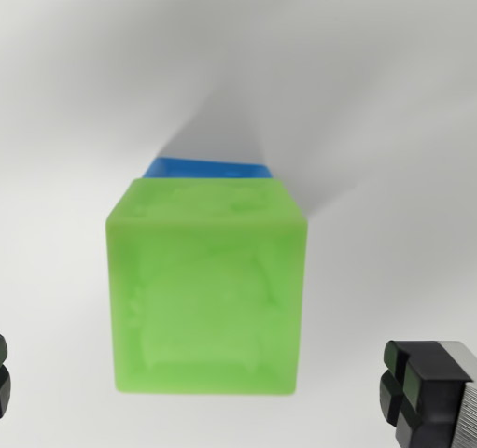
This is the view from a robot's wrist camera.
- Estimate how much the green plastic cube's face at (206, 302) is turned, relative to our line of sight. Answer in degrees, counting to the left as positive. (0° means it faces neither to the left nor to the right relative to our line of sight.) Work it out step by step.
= Normal (right, down, forward): x=0.08, y=0.30, z=-0.95
Result: -1
